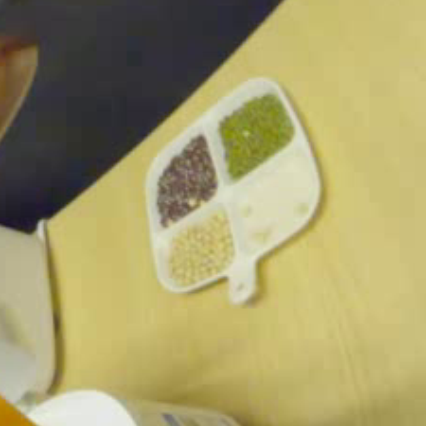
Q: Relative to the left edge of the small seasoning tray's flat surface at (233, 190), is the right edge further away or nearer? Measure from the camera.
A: Nearer.
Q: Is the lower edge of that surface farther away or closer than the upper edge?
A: Closer.
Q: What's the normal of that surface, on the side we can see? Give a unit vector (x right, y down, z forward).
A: [-0.63, -0.34, -0.70]
